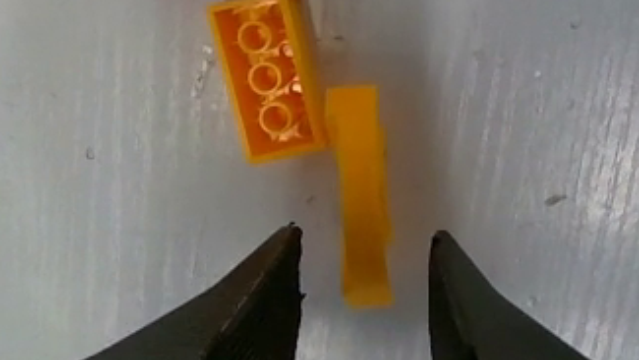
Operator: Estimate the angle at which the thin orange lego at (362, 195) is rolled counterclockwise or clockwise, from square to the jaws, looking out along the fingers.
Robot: 8 degrees counterclockwise
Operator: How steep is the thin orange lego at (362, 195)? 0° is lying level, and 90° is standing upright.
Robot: 5 degrees
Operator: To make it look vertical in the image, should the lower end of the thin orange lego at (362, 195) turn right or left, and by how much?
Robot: turn it 5 degrees left
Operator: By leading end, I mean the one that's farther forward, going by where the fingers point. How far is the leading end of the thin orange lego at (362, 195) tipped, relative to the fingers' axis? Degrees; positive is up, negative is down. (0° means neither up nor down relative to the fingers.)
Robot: 46
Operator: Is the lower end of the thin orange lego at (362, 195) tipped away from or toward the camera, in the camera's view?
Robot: away
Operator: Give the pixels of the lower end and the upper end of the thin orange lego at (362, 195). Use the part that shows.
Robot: (372, 307) and (352, 85)
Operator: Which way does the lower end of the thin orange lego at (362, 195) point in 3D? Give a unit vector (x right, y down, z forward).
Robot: [0.10, 0.99, 0.13]
